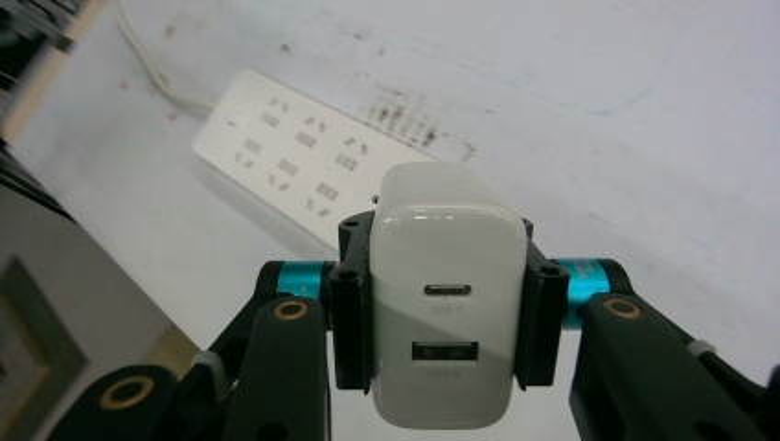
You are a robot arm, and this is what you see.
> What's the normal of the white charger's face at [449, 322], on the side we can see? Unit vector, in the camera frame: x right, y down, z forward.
(-0.02, 0.25, -0.97)
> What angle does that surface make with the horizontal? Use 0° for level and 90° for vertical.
35°
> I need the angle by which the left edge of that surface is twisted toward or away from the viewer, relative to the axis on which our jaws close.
1° away from the viewer
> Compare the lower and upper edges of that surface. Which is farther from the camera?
the lower edge
